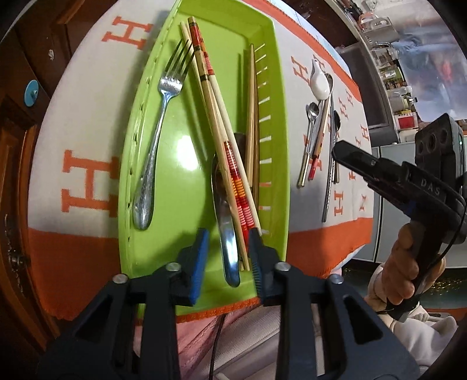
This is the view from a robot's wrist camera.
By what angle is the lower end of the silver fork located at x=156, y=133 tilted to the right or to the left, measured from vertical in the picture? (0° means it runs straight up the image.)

Left by 14°.

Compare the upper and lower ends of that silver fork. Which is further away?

Upper.

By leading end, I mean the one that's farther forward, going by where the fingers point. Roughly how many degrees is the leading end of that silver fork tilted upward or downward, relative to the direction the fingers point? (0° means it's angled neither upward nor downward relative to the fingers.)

Up by 68°.

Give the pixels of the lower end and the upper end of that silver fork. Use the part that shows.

x=140, y=229 and x=188, y=41

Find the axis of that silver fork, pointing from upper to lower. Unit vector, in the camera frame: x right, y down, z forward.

[-0.12, 0.99, -0.09]

